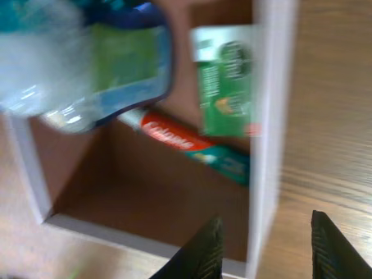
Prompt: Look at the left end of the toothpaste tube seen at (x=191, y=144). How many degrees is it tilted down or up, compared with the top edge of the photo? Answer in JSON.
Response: {"direction": "up", "degrees": 27}

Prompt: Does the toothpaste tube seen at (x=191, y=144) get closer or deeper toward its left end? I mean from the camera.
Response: Deeper.

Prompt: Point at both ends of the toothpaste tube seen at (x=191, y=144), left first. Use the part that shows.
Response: (x=123, y=109) and (x=252, y=175)

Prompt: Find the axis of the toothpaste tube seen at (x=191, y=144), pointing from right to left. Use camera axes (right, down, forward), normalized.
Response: [-0.86, -0.46, 0.20]

